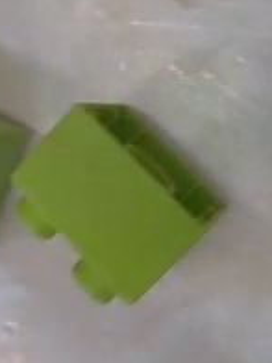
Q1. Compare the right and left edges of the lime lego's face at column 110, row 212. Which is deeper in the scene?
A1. Left

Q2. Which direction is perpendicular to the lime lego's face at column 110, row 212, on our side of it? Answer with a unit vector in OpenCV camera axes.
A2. (-0.23, 0.08, -0.97)

